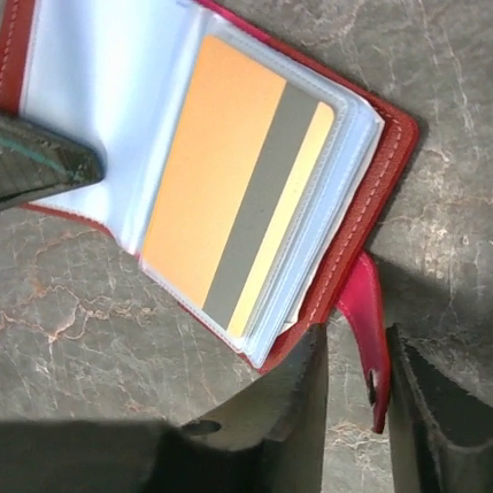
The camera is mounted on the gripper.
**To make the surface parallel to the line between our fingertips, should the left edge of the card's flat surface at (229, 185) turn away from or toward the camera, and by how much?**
turn it 28° toward the camera

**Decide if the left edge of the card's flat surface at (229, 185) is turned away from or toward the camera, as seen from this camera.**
away

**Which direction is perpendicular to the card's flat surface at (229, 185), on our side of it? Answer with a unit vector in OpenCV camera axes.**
x=-0.65, y=0.15, z=-0.74

